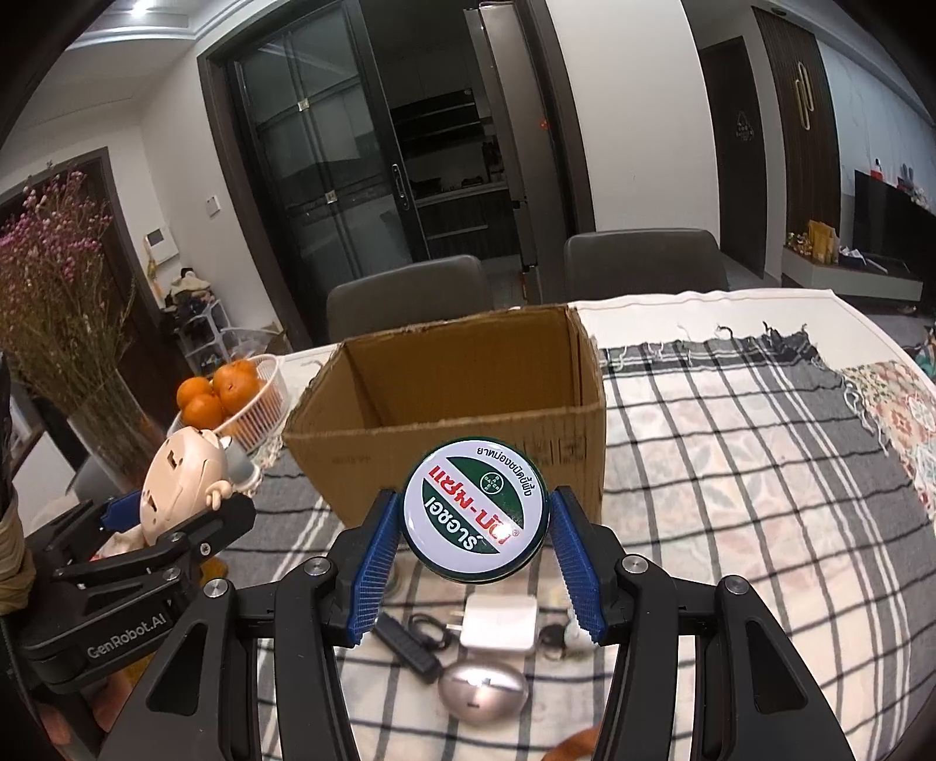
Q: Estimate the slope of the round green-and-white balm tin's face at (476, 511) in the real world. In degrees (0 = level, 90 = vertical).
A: 22 degrees.
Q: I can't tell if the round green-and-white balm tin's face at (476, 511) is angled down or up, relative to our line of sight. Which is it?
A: Up.
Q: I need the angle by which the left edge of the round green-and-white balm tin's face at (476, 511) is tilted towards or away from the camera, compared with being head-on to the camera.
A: Away by 6 degrees.
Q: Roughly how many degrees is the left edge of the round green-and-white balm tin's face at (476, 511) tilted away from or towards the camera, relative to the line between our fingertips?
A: Away by 6 degrees.
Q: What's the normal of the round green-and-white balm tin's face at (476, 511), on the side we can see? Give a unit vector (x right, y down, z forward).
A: [-0.12, -0.56, -0.82]
